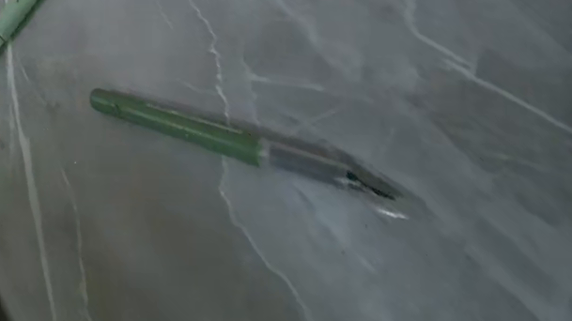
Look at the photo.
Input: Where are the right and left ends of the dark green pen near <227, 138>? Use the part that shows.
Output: <397, 189> and <90, 97>
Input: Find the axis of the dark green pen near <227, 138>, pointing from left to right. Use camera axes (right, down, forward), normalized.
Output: [0.93, 0.15, -0.33]
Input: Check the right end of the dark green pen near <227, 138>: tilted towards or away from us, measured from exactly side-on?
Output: towards
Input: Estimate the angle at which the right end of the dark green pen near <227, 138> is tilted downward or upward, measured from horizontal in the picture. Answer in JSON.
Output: {"direction": "down", "degrees": 17}
